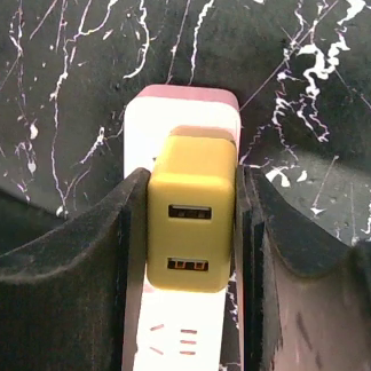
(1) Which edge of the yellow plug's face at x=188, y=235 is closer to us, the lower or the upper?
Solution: Upper
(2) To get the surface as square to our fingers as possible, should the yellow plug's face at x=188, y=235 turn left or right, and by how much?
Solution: Turn it 7° right
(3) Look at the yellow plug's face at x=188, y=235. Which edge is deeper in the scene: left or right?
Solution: Left
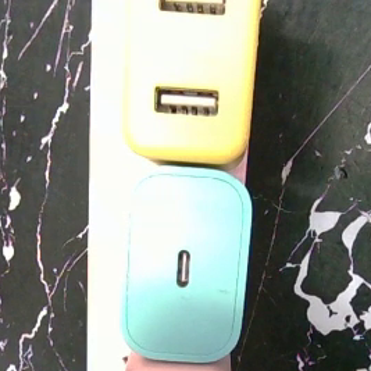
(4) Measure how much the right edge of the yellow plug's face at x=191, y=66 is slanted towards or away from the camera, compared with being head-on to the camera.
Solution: 1° away
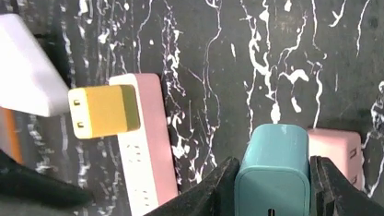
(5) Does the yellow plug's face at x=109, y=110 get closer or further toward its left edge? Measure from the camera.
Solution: Closer
